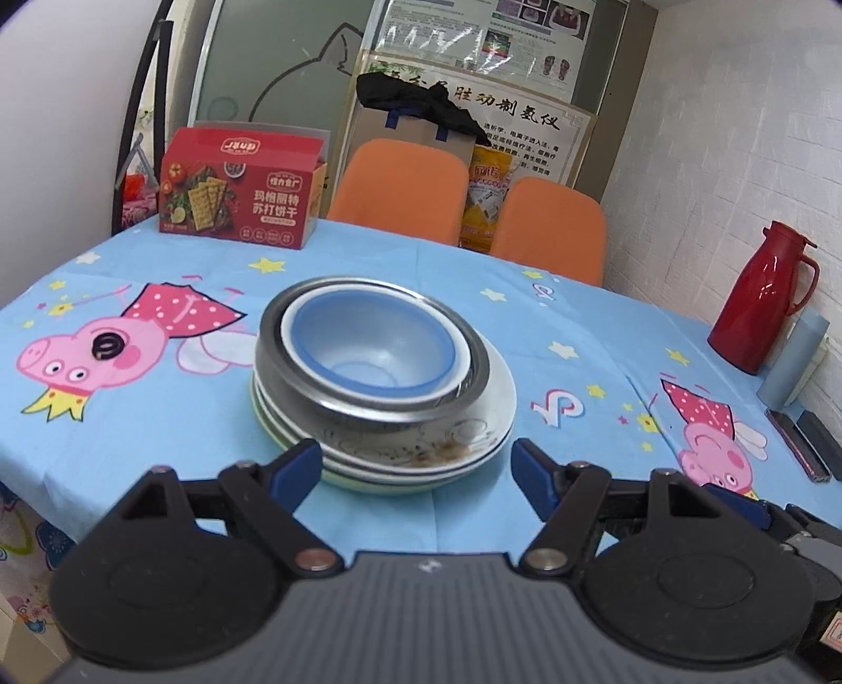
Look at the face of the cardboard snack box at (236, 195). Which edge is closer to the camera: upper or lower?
Upper.
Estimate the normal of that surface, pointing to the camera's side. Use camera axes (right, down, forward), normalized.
(0.09, 0.51, -0.86)
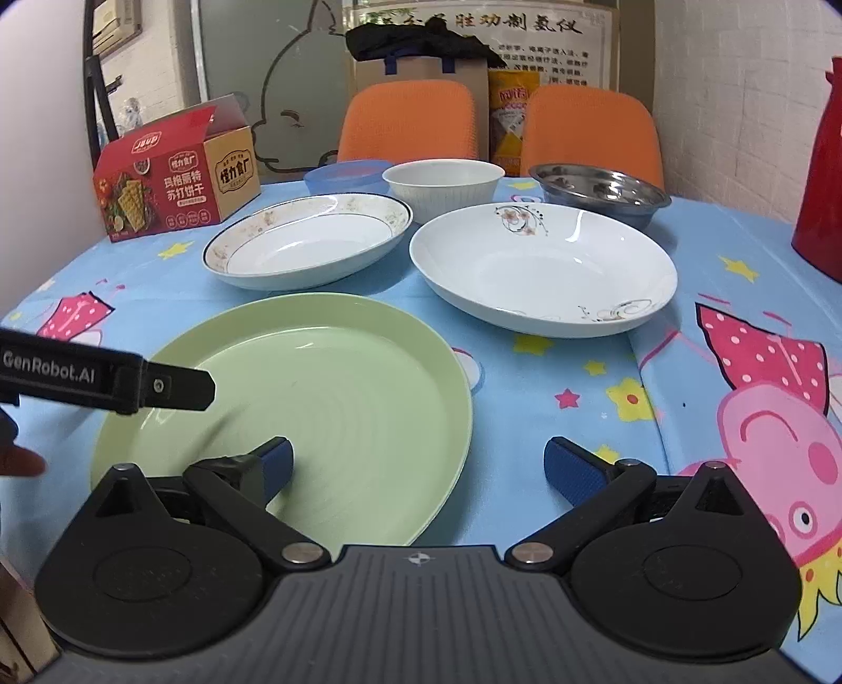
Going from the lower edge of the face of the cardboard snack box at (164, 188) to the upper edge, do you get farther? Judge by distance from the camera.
No.
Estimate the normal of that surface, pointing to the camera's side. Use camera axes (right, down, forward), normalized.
(-0.08, 0.60, -0.80)
